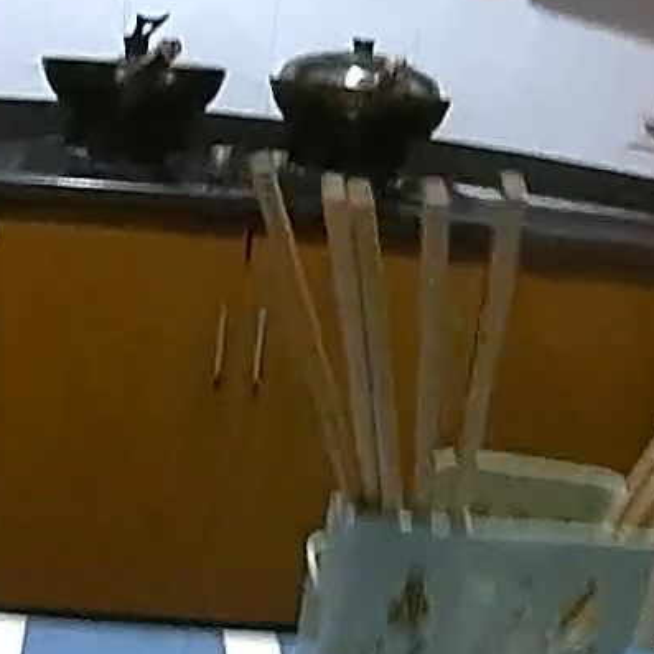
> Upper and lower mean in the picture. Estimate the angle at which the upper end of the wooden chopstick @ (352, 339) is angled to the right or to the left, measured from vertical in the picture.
to the left by 7 degrees
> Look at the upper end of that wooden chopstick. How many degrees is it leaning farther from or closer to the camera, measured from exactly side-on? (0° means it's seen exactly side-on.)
closer to the camera by 36 degrees
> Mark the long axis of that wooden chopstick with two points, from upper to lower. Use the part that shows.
(331, 173) and (369, 505)
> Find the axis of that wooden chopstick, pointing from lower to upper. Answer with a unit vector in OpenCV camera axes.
x=-0.11, y=-0.82, z=-0.57
